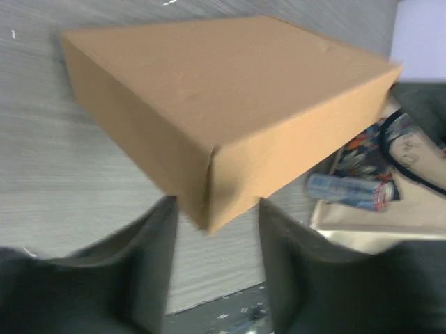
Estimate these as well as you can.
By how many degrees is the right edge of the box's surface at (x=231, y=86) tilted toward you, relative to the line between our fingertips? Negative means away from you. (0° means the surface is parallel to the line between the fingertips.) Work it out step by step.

Normal (right, down, forward): [0.15, -0.73, -0.66]
Line between the fingertips: [1.00, 0.00, 0.01]
Result: -8

